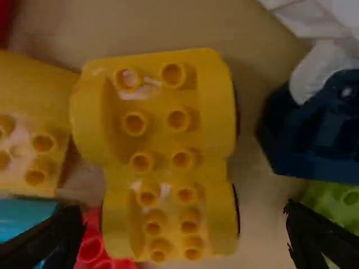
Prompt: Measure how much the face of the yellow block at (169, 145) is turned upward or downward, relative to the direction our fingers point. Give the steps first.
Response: Normal (right, down, forward): x=-0.03, y=0.26, z=-0.96
Fingers: x=0.02, y=-0.43, z=0.90
Result: upward by 10°

